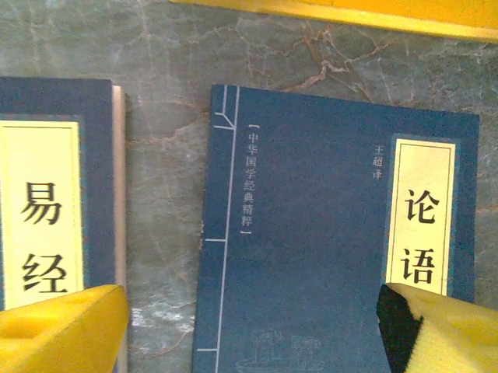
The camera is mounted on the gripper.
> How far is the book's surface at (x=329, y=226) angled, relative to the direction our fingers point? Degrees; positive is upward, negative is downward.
24
